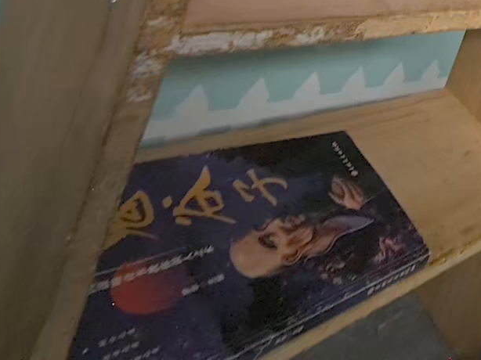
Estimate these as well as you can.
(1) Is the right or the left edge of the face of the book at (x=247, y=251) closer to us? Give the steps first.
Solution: Normal (right, down, forward): [0.21, -0.72, -0.66]
Result: The left edge
